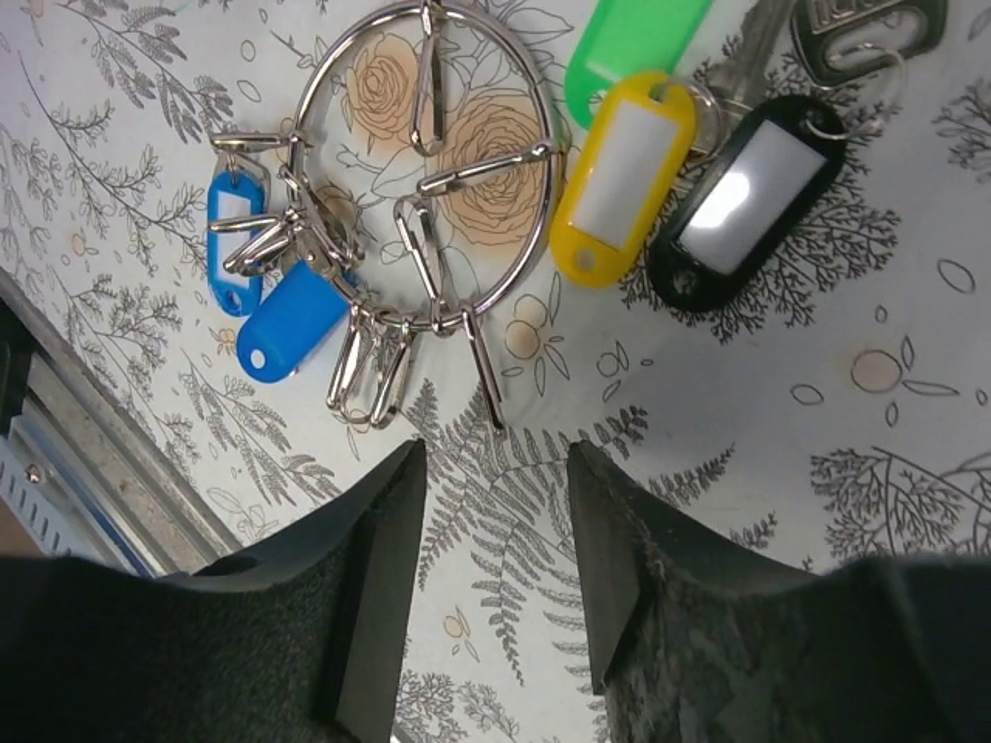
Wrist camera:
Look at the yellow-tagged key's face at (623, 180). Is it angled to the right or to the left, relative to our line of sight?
to the left

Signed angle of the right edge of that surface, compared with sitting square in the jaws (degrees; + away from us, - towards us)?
-31

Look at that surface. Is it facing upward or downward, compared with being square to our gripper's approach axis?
upward

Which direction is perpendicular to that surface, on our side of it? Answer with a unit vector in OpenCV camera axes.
(-0.52, 0.30, -0.80)

